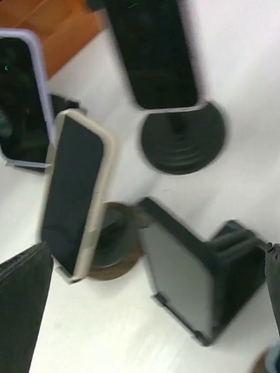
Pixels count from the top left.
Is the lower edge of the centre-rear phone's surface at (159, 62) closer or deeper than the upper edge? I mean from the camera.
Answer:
deeper
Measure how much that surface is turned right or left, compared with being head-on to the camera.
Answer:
26° left
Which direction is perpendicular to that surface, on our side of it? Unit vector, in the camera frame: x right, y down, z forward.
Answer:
(-0.43, 0.63, -0.65)
